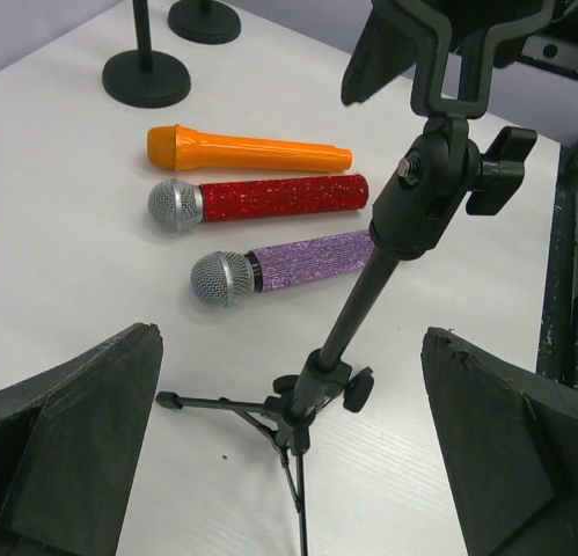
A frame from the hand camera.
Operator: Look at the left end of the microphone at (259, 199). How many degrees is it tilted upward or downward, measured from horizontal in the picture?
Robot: Down by 5 deg.
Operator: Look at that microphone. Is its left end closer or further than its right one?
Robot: Closer.
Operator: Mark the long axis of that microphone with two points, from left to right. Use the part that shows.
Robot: (148, 209) and (367, 189)
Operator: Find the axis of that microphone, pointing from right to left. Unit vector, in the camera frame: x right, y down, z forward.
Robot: x=-0.92, y=0.15, z=-0.36
